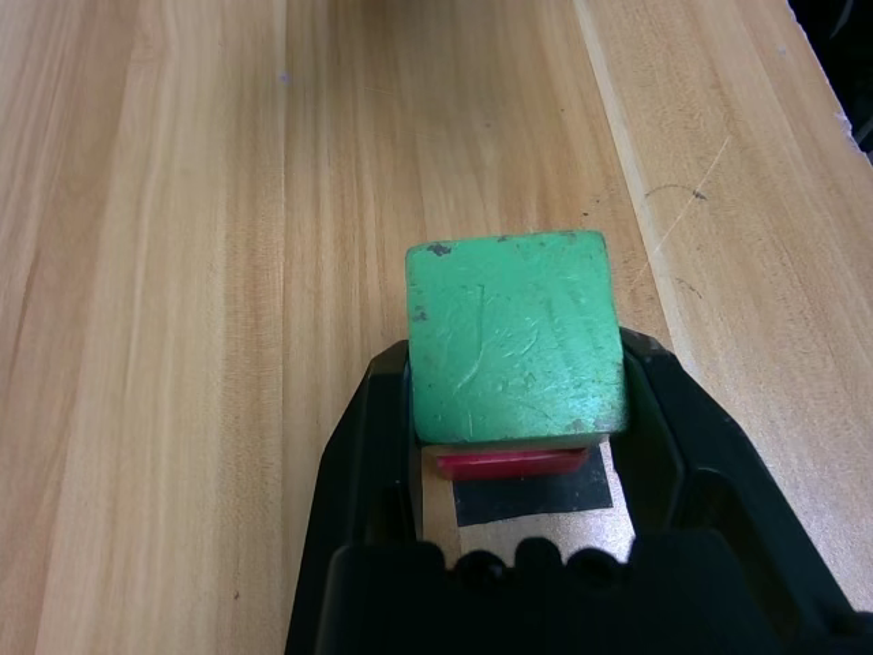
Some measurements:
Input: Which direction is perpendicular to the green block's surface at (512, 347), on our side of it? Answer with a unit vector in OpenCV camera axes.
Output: x=-0.08, y=-0.26, z=-0.96
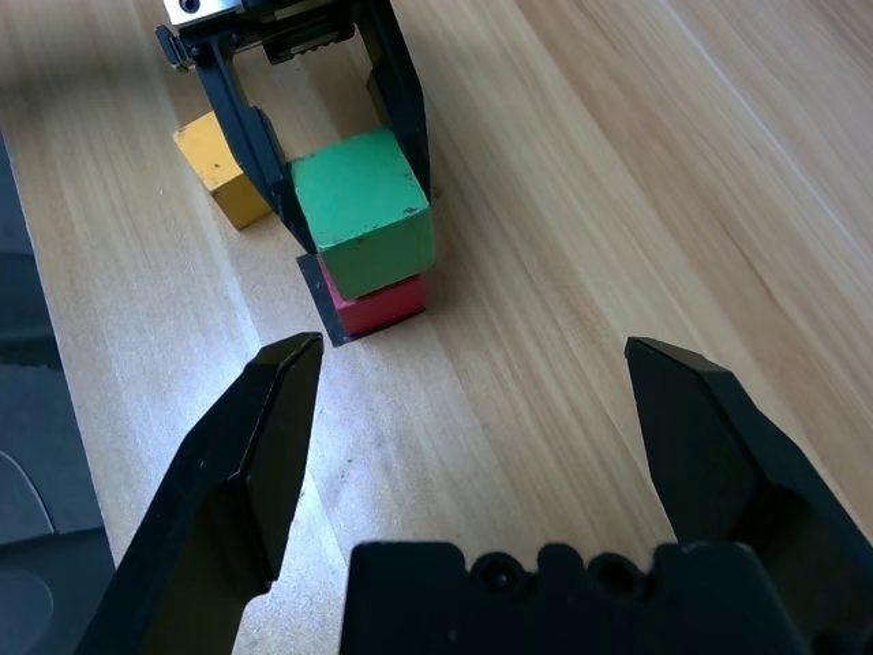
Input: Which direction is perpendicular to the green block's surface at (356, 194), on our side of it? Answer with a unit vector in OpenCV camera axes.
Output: x=-0.05, y=-0.45, z=-0.89
